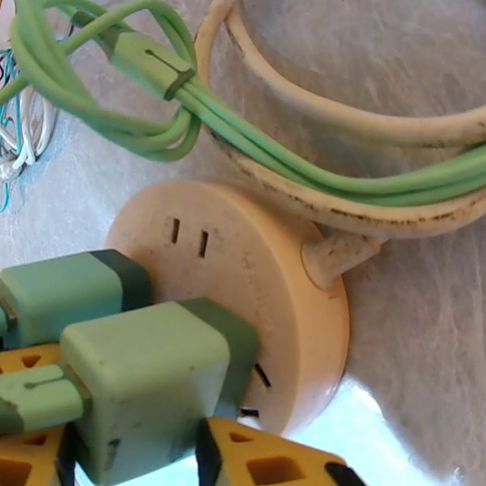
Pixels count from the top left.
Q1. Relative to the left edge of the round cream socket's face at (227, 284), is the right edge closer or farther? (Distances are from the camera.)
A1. Closer

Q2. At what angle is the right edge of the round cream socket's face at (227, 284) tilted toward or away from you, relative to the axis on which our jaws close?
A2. 55 deg toward

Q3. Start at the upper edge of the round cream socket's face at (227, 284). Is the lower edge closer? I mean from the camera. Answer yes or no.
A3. No

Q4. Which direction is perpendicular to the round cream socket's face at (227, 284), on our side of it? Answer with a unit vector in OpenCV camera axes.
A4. x=-0.65, y=0.10, z=-0.76

